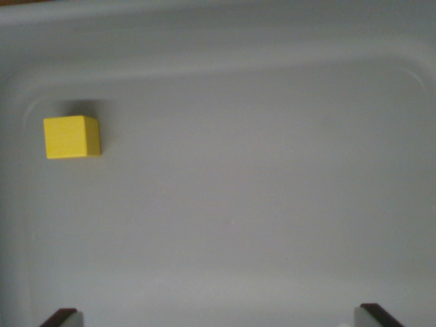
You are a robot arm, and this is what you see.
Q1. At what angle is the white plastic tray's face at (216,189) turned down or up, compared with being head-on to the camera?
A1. down by 4 degrees

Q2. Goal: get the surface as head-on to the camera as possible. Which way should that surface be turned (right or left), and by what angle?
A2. turn it right by 4 degrees

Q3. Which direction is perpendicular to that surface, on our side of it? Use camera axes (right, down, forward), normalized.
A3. (-0.07, 0.01, -1.00)

